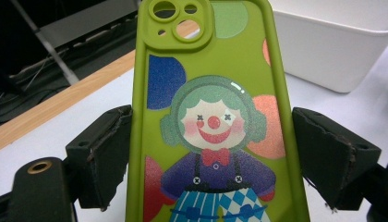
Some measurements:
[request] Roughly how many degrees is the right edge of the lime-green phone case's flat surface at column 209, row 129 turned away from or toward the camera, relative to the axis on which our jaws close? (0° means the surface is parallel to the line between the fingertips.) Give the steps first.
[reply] Normal (right, down, forward): (0.01, -0.29, -0.96)
Line between the fingertips: (1.00, 0.00, 0.01)
Result: 0 deg
